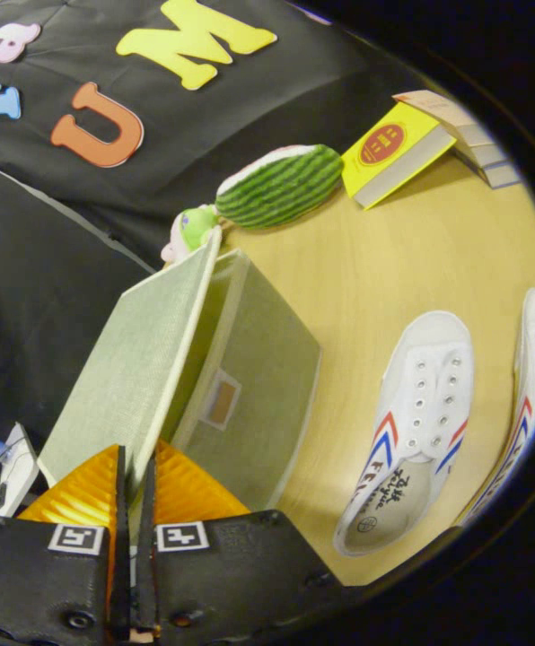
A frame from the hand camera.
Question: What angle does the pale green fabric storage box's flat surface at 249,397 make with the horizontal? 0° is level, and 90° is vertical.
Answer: 85°

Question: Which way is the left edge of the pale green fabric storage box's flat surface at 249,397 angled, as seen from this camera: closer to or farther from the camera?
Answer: closer to the camera

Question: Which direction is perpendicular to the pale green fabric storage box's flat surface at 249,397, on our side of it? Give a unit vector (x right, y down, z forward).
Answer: (0.86, -0.15, -0.49)

